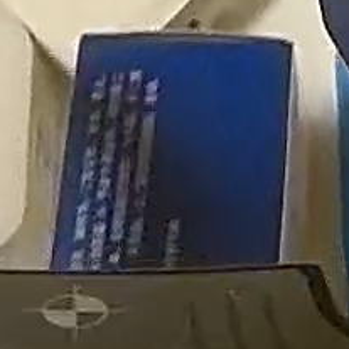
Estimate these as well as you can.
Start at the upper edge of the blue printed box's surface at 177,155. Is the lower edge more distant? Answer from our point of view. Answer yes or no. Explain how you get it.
Normal (right, down, forward): x=-0.13, y=-0.28, z=-0.95
Result: no
